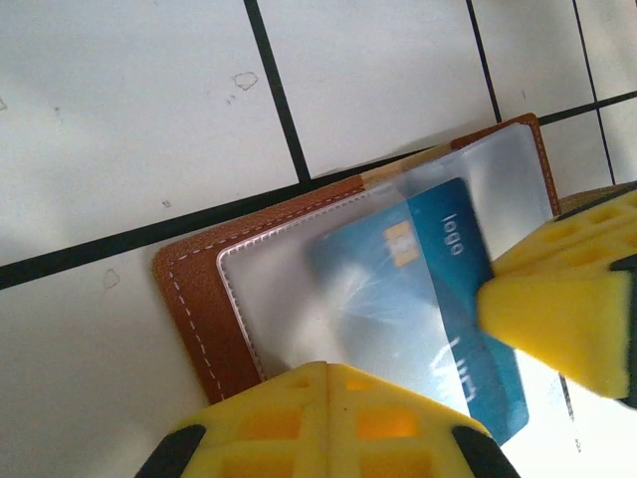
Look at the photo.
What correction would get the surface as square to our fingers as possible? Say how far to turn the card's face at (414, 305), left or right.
turn it 27 degrees left
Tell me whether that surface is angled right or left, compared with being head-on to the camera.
right
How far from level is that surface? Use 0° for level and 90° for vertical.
10 degrees
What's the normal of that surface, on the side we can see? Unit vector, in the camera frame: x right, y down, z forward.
x=0.41, y=0.01, z=-0.91
